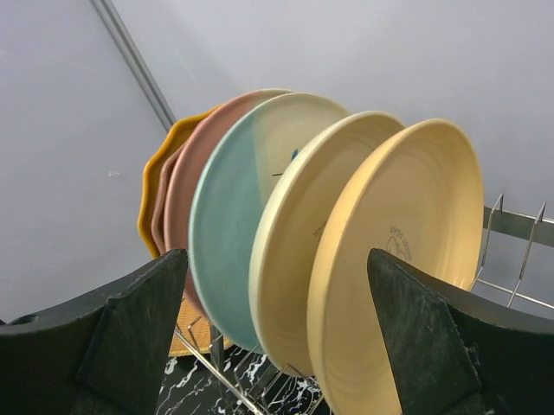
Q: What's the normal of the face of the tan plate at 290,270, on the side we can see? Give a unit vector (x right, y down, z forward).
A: [0.70, 0.17, -0.69]
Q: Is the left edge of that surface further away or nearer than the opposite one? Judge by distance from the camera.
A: nearer
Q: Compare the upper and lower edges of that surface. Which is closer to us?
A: upper
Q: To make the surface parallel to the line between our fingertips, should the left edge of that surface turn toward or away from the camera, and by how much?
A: turn it 45 degrees away from the camera
